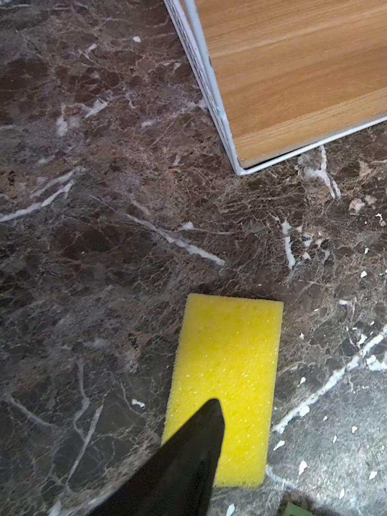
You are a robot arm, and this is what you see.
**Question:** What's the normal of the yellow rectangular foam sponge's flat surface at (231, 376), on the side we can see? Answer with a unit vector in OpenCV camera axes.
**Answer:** (-0.24, -0.19, -0.95)

